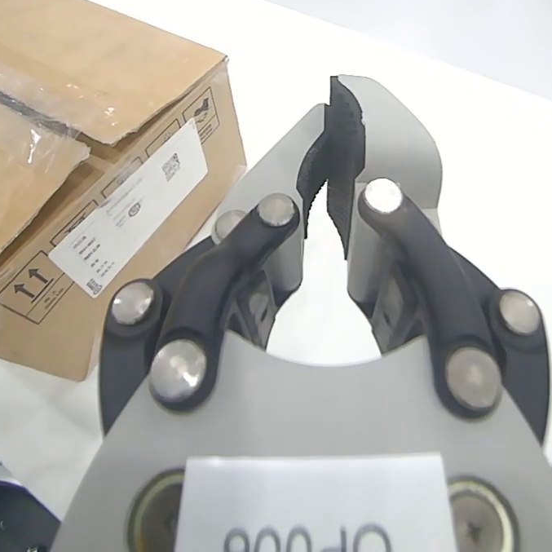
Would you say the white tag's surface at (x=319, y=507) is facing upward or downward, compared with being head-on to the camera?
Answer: Up
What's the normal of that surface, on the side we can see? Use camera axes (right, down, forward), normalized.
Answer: x=-0.08, y=-0.60, z=-0.80
